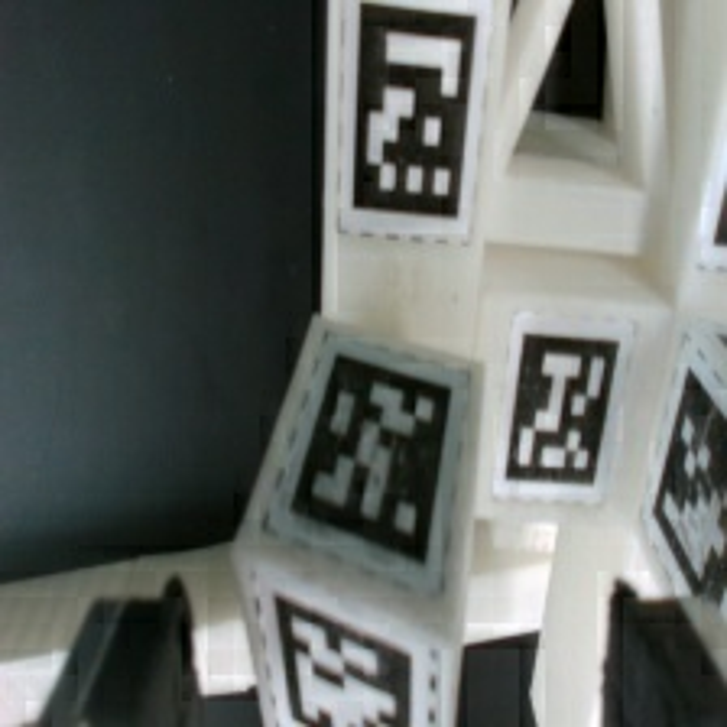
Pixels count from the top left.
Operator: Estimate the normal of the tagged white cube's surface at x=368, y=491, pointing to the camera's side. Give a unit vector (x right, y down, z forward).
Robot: x=-0.07, y=-0.73, z=-0.68
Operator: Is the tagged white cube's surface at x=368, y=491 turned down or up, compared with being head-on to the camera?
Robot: Up
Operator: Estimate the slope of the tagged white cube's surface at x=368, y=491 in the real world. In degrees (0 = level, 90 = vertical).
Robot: 74 degrees
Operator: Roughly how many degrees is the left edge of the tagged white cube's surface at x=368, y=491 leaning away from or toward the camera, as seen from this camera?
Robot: 5 degrees away
